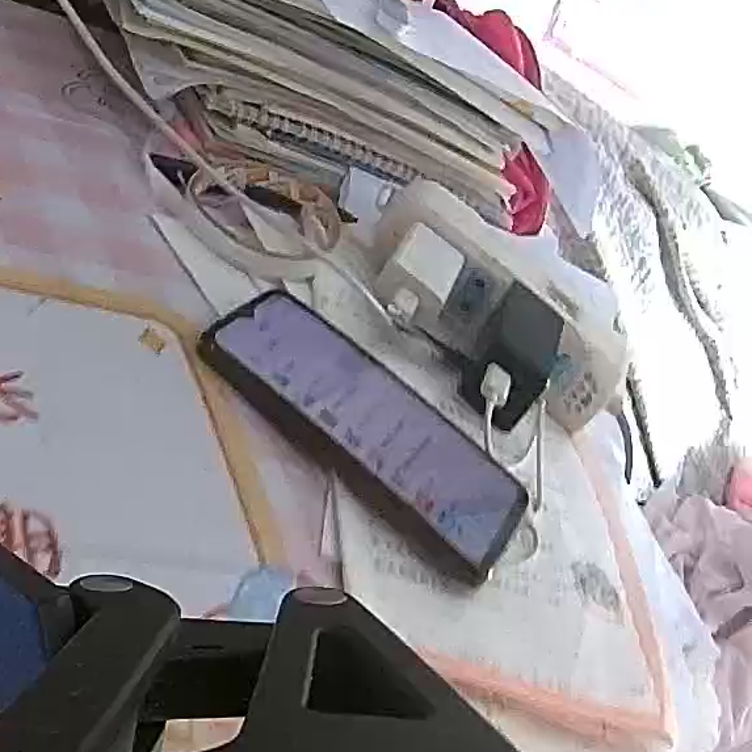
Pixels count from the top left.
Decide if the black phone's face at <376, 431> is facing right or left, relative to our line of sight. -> Right
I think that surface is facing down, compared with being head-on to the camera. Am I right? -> No
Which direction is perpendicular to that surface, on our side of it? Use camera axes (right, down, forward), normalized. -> x=0.46, y=-0.74, z=-0.49
